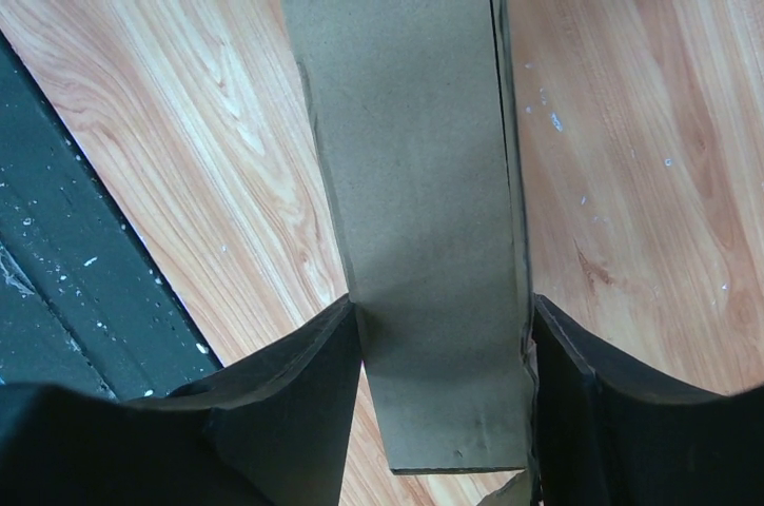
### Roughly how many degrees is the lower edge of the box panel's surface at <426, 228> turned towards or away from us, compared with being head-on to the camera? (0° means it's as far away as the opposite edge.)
16° away from us

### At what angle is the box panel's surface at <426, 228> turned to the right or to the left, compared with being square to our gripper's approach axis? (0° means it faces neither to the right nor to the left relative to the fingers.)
7° to the left

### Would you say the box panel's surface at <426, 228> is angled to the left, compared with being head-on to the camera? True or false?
true

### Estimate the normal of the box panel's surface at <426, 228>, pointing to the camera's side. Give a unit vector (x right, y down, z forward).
[-0.24, 0.32, -0.92]

